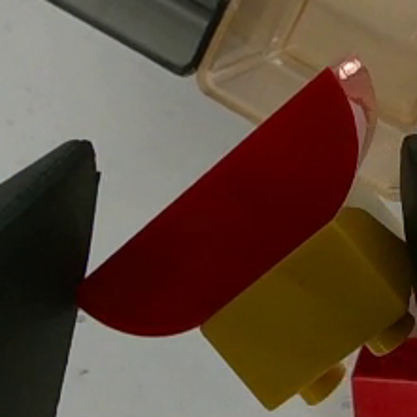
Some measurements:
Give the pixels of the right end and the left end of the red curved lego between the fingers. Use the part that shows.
column 379, row 85 and column 107, row 339
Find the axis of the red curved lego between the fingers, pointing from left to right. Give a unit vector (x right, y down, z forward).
(0.67, -0.63, -0.38)
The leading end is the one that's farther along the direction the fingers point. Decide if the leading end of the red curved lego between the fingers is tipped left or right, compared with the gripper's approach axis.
right
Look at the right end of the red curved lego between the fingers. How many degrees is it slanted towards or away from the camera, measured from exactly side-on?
22° towards
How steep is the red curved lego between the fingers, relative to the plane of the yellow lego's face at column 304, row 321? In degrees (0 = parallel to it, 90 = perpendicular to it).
0°
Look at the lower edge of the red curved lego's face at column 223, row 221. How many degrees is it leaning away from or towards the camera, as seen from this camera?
19° away
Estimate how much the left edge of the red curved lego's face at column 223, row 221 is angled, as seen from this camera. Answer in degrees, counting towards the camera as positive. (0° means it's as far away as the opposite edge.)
-14
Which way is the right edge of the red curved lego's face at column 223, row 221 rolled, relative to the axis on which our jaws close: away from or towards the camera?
towards
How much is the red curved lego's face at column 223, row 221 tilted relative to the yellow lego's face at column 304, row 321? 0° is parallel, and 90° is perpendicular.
3°
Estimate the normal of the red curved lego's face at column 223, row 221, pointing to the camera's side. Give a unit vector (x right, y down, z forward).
(-0.25, 0.30, -0.92)
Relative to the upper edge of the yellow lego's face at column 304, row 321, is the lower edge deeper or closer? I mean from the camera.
deeper
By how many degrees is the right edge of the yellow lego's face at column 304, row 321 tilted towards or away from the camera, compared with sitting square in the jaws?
7° towards
